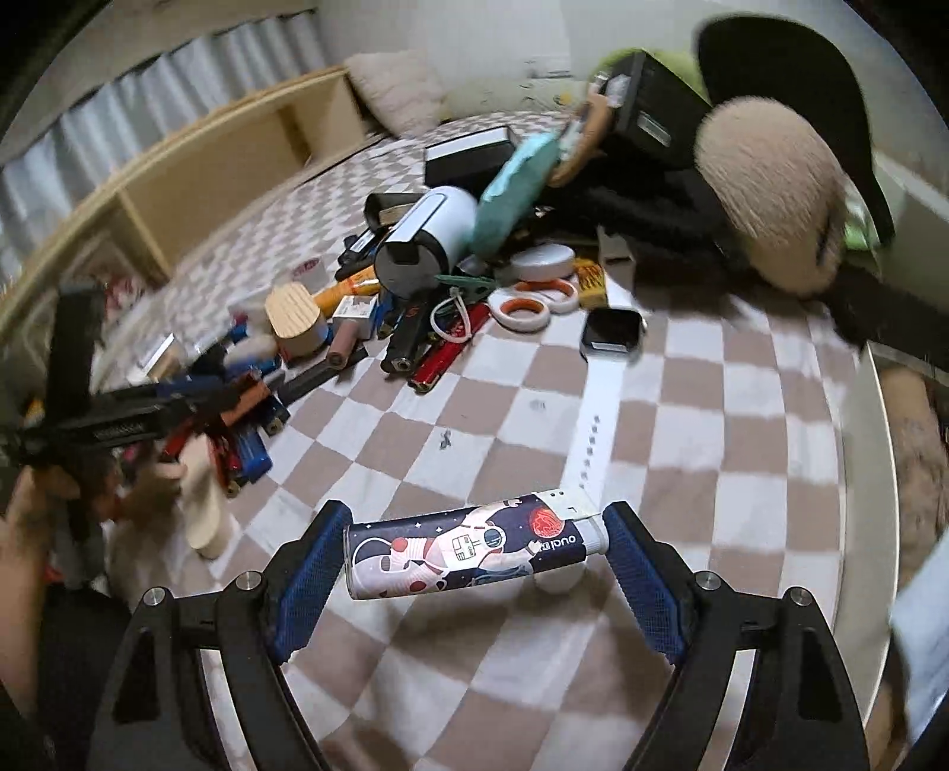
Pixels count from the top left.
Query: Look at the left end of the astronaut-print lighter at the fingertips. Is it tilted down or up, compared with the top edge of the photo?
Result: Down.
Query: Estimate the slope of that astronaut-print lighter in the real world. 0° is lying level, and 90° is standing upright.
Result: 15°.
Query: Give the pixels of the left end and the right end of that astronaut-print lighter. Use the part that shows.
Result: [344, 570] and [602, 513]
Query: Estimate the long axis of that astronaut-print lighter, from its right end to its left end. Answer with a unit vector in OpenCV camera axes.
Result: [-0.97, 0.16, -0.18]
